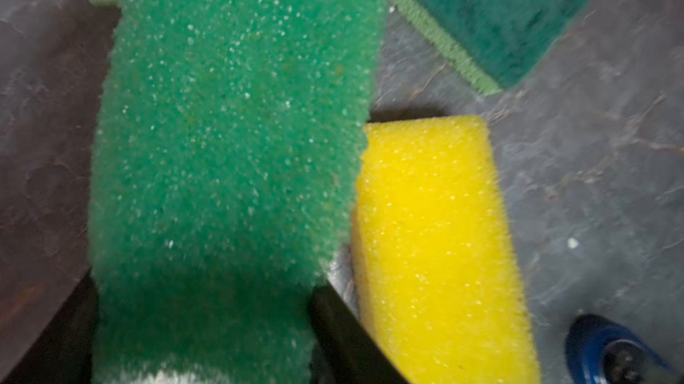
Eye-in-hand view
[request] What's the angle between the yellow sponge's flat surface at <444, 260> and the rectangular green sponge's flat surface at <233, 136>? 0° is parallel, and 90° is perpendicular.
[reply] 3 degrees
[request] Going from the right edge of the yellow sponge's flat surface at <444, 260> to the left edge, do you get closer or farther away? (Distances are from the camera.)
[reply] Closer
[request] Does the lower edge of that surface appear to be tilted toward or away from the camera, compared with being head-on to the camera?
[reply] Away
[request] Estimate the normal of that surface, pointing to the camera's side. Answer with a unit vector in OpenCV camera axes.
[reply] (0.42, 0.07, -0.90)
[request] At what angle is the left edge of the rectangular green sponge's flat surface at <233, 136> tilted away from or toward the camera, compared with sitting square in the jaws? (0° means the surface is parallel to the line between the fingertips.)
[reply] 0 degrees
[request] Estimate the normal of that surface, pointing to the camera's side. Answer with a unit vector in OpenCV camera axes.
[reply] (0.39, 0.10, -0.92)
